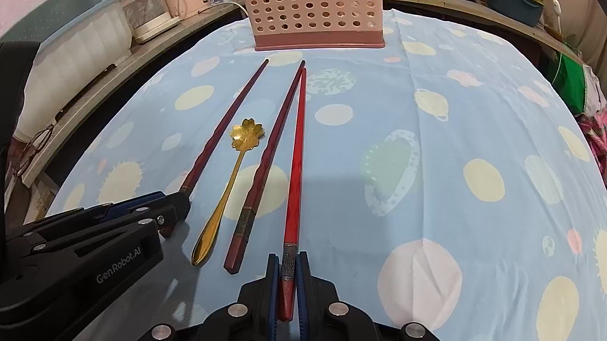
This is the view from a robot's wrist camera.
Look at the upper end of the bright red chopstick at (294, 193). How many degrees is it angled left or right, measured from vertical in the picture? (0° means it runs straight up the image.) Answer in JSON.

{"direction": "right", "degrees": 5}

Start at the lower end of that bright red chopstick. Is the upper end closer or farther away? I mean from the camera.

farther away

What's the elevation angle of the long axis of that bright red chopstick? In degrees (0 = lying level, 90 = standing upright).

1°

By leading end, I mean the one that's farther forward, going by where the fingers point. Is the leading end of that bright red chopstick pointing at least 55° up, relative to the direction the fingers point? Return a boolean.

false

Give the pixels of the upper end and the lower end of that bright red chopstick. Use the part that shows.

(304, 66) and (283, 321)

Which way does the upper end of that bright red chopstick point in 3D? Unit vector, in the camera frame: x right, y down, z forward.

[0.05, -0.75, 0.66]

